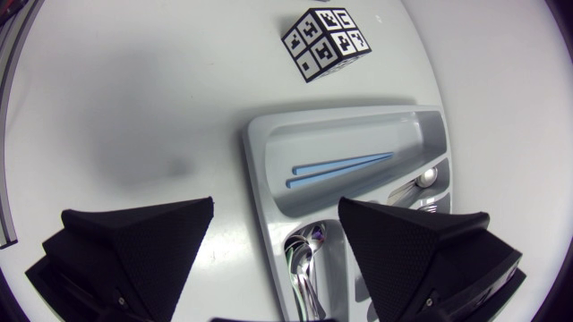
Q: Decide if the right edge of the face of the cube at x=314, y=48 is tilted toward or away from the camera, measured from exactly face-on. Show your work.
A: Normal (right, down, forward): [-0.74, 0.51, -0.44]
Result: toward
